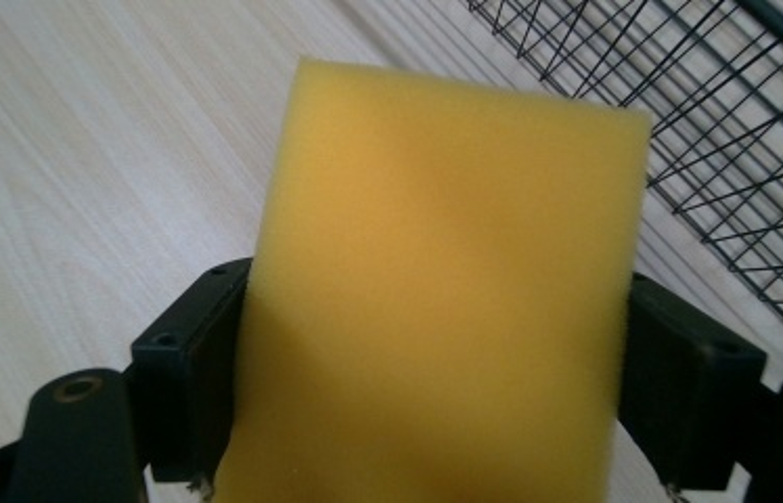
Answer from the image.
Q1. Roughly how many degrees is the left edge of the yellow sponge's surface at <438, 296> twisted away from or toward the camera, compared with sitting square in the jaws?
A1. 3 degrees away

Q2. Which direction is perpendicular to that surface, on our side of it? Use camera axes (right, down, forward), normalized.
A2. [0.00, -0.05, -1.00]

